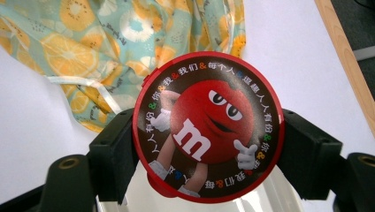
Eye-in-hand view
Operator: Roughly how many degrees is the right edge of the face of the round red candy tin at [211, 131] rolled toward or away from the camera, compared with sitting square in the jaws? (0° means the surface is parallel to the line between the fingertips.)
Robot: 0 degrees
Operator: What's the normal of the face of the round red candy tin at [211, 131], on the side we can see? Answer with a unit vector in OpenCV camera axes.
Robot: [0.01, -0.03, -1.00]
